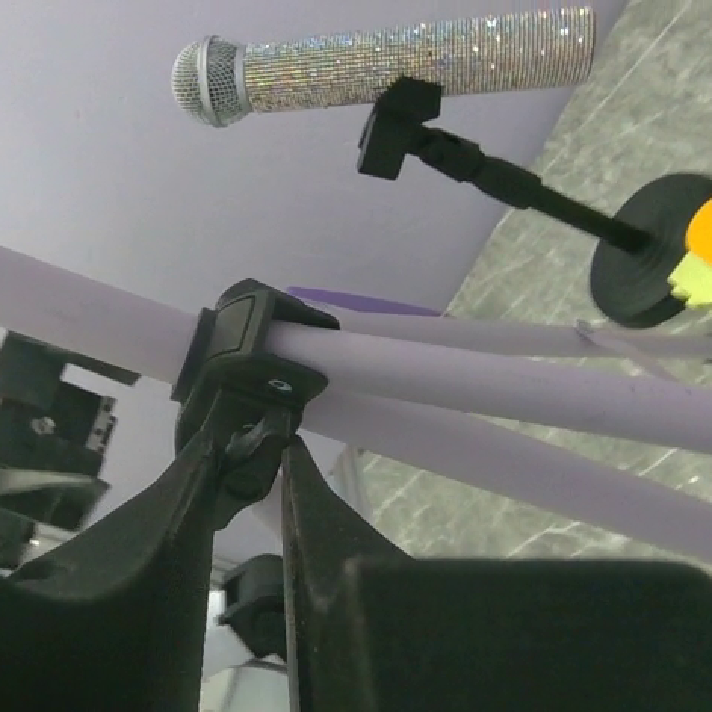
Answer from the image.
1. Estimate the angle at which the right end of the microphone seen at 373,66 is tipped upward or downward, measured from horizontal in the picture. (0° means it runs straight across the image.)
Up by 6 degrees
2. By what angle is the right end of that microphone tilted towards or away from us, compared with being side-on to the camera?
Towards by 6 degrees
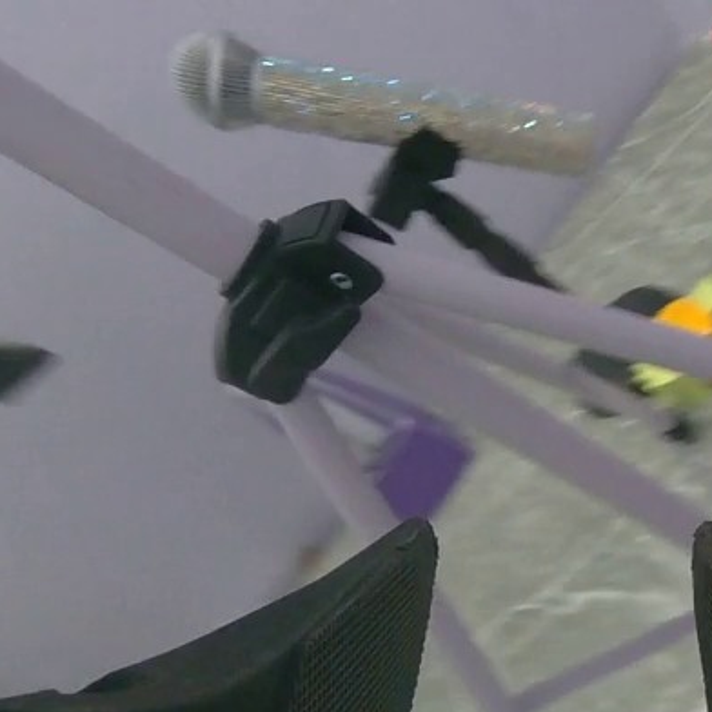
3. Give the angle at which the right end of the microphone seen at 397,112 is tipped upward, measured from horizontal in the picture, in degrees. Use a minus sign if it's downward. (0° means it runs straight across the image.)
-11
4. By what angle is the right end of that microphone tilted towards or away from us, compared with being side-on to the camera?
Towards by 2 degrees
